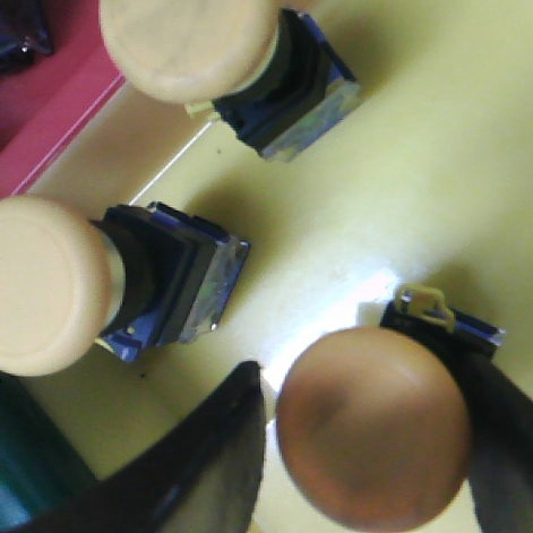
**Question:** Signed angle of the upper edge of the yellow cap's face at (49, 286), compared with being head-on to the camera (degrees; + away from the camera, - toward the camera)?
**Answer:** -4

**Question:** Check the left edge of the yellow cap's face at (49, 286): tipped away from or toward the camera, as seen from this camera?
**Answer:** Away from the camera

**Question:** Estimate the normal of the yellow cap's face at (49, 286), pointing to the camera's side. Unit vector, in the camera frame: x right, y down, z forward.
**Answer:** [-0.34, 0.03, -0.94]

